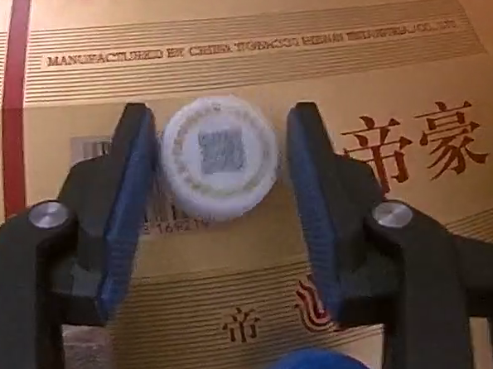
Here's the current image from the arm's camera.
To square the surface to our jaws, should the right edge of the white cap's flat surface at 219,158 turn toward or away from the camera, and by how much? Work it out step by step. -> Normal (right, down, forward): x=0.16, y=-0.14, z=-0.98
Line between the fingertips: x=1.00, y=-0.01, z=0.06
Result: turn it toward the camera by 6 deg
